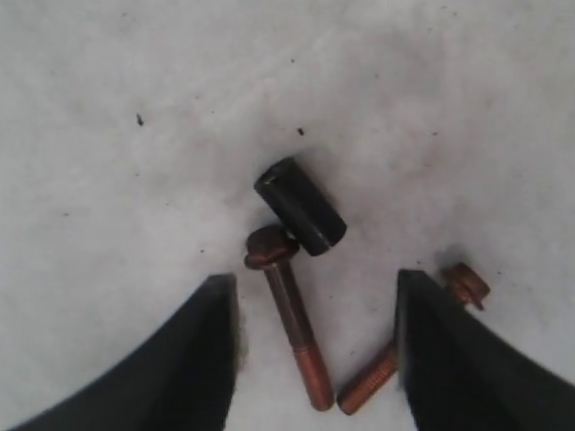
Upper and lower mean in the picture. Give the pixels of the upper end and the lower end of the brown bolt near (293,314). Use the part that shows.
(262,228) and (327,409)
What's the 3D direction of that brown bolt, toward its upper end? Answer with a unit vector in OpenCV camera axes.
x=-0.31, y=-0.90, z=-0.32
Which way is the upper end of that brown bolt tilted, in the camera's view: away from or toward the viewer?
toward the viewer
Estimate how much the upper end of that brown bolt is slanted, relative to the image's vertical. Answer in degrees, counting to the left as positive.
20
